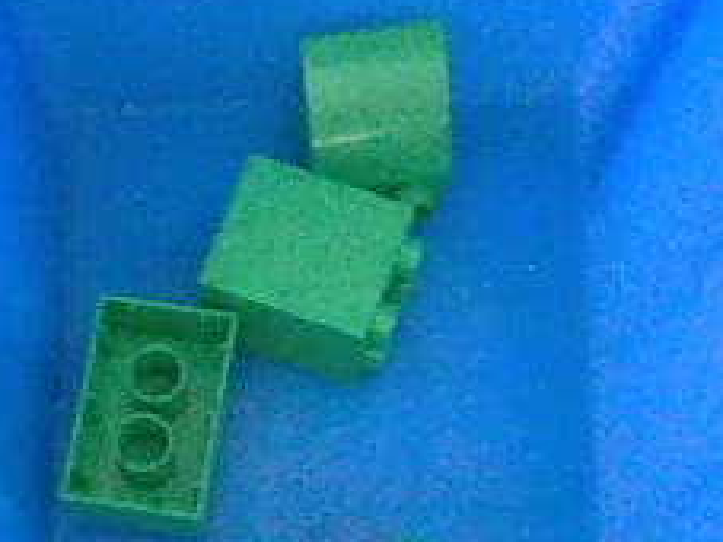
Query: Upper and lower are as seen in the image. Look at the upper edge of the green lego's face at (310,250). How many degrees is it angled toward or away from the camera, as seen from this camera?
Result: Away by 25 degrees.
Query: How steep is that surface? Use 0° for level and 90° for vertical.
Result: 2 degrees.
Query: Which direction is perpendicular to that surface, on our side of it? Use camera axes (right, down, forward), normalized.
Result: [0.07, -0.40, -0.91]
